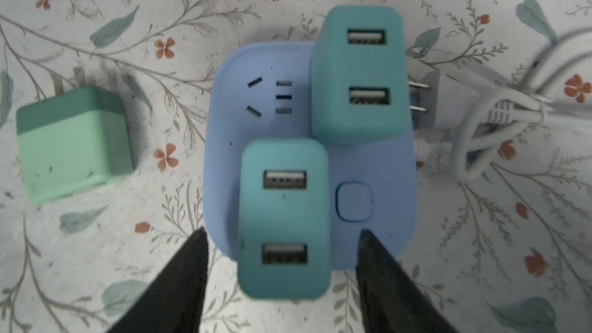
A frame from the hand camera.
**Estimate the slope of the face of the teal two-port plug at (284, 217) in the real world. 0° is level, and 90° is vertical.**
1°.

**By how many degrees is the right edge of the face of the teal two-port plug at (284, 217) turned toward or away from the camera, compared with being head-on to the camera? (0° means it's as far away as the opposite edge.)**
0°.

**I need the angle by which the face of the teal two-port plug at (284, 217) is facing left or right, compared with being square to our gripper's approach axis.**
Left by 1°.

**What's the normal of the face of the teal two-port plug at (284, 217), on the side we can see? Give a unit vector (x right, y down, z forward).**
x=0.04, y=0.00, z=-1.00

